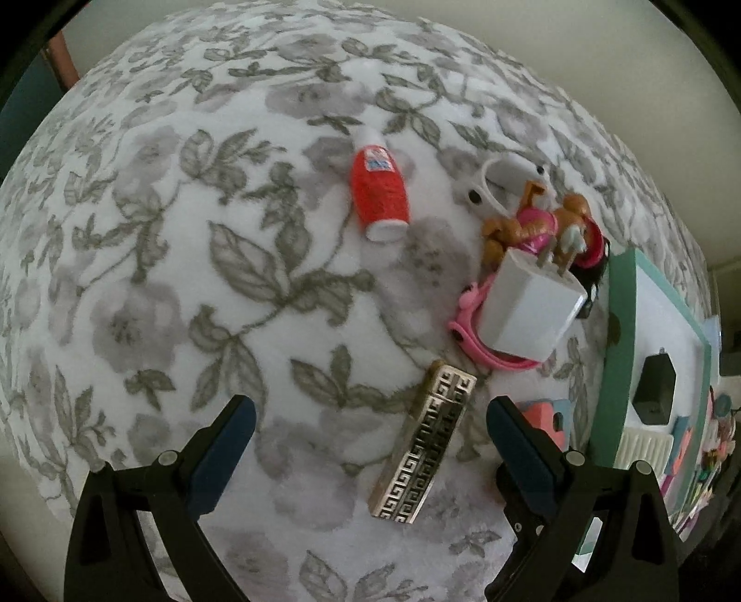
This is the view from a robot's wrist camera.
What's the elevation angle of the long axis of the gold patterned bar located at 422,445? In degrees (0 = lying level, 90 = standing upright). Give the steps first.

Ends: upper 454,364; lower 385,522
Axis, lower to upper (right, down, forward): [0.39, -0.88, 0.28]
Up: [0.14, -0.22, -0.96]
Result: 1 degree

